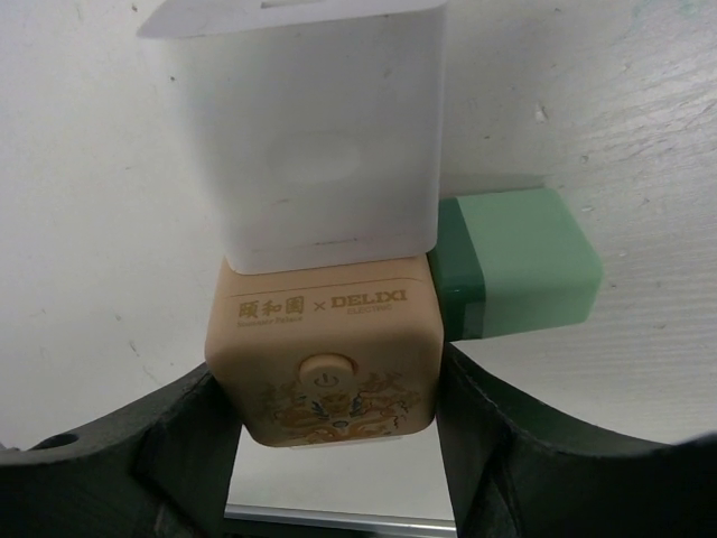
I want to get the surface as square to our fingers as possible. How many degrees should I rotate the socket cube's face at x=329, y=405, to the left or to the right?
turn it left by 3 degrees
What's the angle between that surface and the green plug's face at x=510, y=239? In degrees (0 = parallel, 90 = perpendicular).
87 degrees
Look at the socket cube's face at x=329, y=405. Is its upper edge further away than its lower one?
no
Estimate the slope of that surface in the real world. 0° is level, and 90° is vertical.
23 degrees
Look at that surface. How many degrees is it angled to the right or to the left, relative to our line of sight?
right by 1 degree
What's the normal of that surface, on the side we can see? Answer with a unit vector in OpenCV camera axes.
[0.05, 0.65, -0.76]
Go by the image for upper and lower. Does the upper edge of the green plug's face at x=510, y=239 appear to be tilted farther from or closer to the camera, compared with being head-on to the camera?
farther
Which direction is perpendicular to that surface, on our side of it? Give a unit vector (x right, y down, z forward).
[-0.10, -0.71, -0.69]
